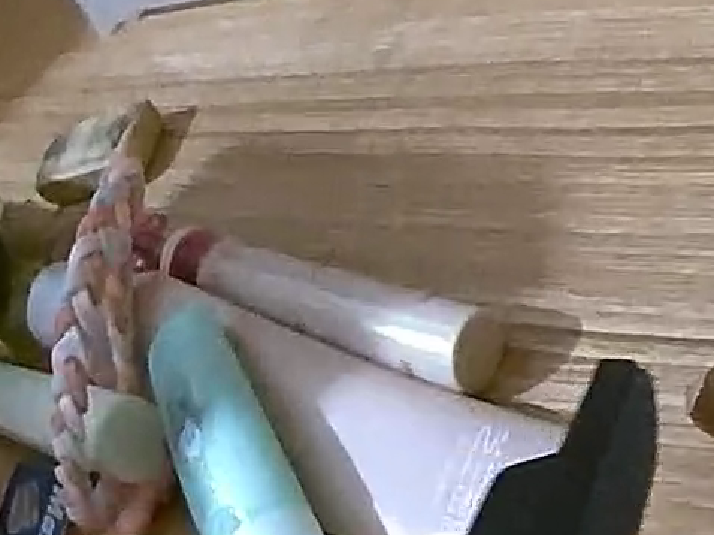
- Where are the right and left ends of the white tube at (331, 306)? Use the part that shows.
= (501, 362) and (164, 243)
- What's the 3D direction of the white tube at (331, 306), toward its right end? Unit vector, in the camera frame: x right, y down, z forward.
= x=0.73, y=0.21, z=-0.65
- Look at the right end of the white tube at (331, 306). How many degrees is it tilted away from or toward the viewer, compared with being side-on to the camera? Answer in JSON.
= {"direction": "toward", "degrees": 43}
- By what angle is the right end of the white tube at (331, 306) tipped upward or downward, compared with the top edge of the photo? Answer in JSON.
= {"direction": "down", "degrees": 19}
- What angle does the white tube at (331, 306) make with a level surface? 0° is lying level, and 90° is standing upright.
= 2 degrees
